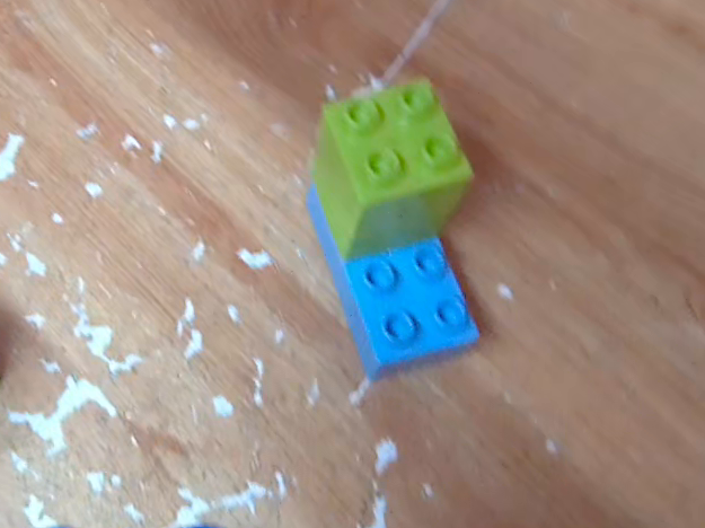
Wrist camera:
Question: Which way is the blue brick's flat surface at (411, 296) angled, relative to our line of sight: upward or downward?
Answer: Up.

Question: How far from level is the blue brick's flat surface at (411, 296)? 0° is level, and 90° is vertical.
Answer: 2°.

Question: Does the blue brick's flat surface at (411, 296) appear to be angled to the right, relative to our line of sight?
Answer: Yes.

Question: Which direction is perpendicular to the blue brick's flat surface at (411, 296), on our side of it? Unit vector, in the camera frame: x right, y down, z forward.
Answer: [0.12, -0.37, -0.92]

